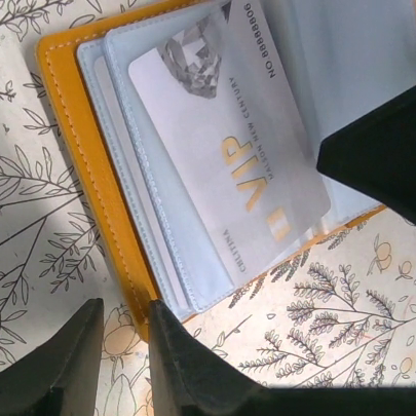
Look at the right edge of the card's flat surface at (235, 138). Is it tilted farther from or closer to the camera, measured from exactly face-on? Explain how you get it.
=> Normal (right, down, forward): [0.58, 0.09, -0.81]
Result: farther
